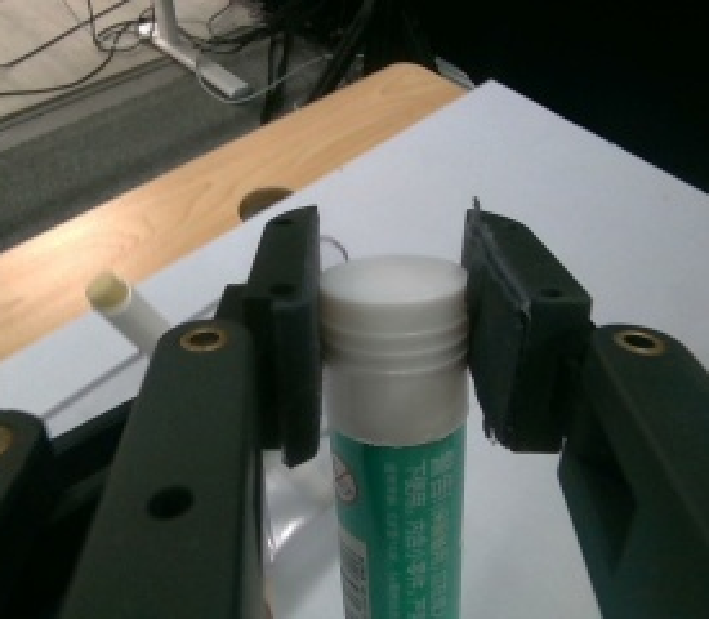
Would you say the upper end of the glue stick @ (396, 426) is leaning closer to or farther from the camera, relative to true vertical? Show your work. Ends: upper (390, 256); lower (402, 618)
Axis, lower to upper (right, down, forward): [-0.04, -0.99, -0.16]
Up: [0.02, -0.66, -0.75]
Result: Farther.
